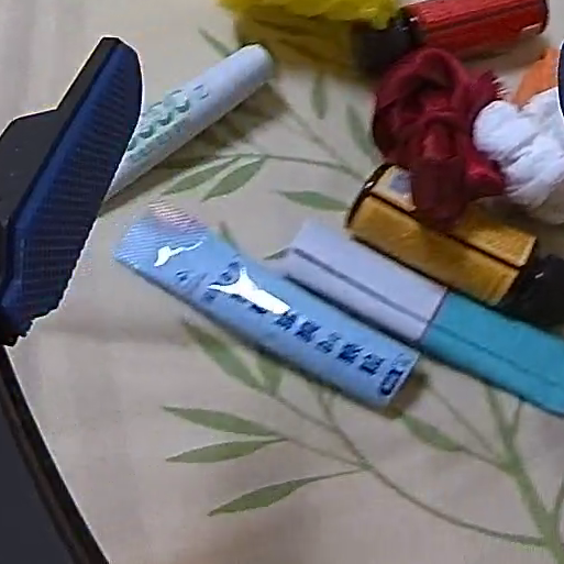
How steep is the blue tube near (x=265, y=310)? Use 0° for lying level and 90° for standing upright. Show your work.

Ends: right (x=402, y=385); left (x=135, y=221)
Axis, left to right (right, down, forward): x=0.81, y=0.51, z=-0.28
Up: x=-0.01, y=-0.30, z=-0.95
Result: 6°.

